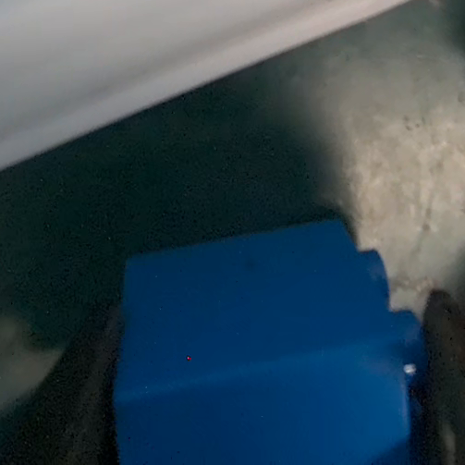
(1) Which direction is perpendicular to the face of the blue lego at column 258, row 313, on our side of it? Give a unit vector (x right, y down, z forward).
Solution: [-0.10, -0.86, -0.50]
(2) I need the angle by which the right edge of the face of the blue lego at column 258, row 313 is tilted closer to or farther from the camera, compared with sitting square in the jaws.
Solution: Closer by 5°.
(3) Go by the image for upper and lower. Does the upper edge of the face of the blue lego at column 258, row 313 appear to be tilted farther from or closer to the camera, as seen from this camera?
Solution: Farther.
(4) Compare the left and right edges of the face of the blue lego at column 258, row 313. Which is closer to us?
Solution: Right.
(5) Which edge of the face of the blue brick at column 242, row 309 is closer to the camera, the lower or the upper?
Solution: Lower.
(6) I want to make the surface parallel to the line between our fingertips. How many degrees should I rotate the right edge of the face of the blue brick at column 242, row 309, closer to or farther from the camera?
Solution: Turn it farther from the camera by 5°.
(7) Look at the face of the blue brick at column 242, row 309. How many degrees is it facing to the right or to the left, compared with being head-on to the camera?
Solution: Left by 10°.
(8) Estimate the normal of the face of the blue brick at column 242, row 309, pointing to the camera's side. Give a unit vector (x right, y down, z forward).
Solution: [-0.10, -0.86, -0.50]
